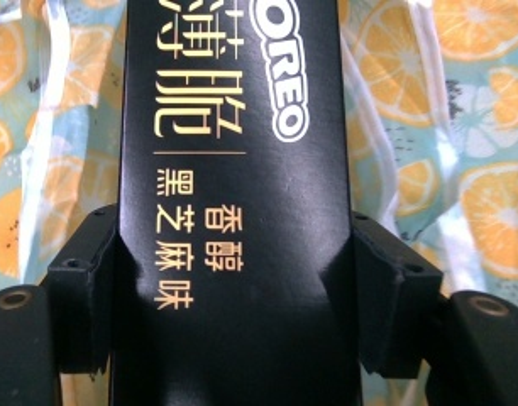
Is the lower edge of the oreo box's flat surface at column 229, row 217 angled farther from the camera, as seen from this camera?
No.

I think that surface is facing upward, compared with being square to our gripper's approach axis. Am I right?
Yes.

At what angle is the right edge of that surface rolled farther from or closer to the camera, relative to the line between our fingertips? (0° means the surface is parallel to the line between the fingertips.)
1° closer.

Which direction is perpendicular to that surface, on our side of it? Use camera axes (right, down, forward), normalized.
x=0.17, y=-0.18, z=-0.97

